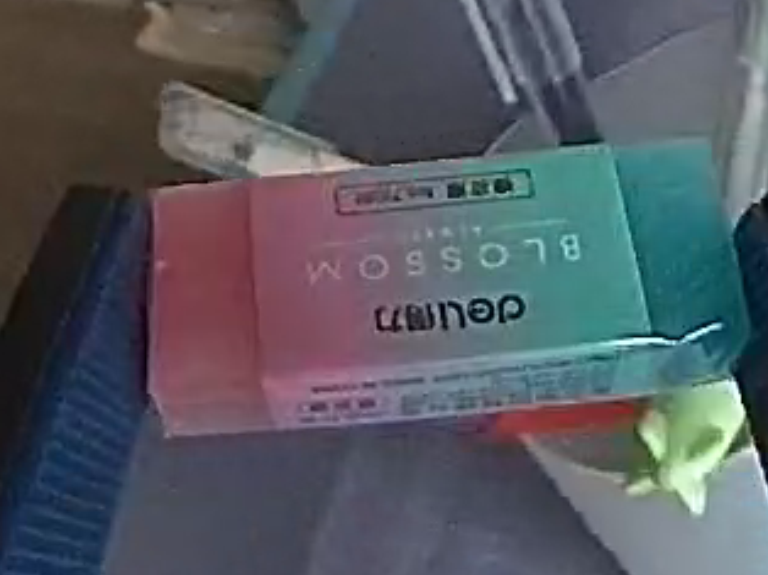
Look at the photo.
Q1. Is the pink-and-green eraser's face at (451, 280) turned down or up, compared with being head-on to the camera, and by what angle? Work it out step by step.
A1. Normal (right, down, forward): x=-0.08, y=-0.48, z=-0.87
Result: Up by 29 degrees

